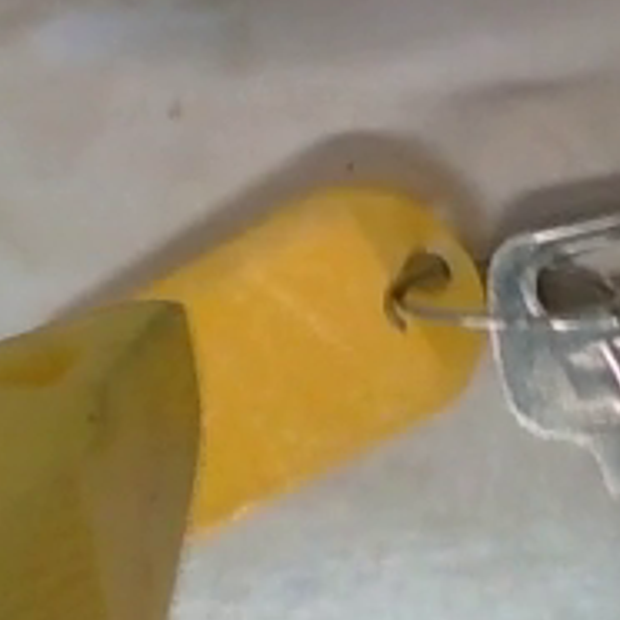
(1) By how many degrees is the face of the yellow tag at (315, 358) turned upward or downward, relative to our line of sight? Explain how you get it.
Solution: Normal (right, down, forward): (-0.23, 0.43, -0.87)
Result: 28° down
